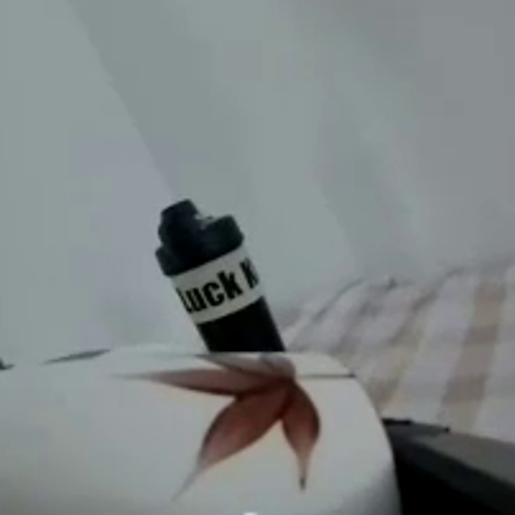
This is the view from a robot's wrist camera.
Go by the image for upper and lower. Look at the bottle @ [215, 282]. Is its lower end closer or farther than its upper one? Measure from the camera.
Farther
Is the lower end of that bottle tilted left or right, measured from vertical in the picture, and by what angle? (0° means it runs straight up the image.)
Right by 27°
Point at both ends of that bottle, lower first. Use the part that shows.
[256, 363] and [174, 203]
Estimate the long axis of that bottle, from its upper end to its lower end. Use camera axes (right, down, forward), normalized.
(0.44, 0.88, 0.18)
